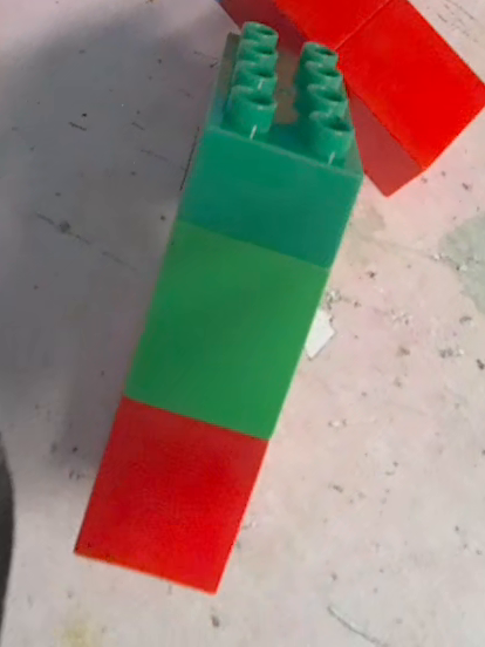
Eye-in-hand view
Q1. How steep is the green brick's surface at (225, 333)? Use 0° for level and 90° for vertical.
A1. 39°

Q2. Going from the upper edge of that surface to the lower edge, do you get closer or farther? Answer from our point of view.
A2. farther

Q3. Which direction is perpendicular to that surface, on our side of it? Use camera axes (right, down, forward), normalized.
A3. (-0.06, 0.54, -0.84)

